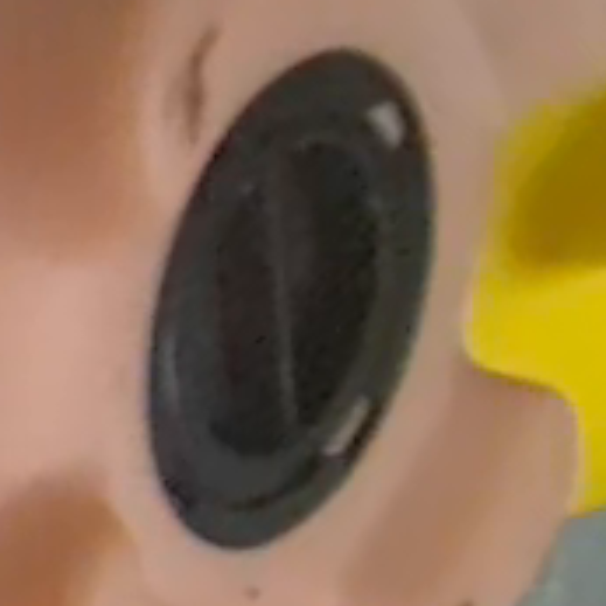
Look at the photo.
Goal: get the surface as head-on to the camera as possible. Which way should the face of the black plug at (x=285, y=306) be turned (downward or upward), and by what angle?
turn it 7 degrees up
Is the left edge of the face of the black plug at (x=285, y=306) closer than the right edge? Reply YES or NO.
YES
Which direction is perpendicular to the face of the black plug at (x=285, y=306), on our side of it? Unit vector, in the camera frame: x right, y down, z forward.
x=0.89, y=0.06, z=-0.46
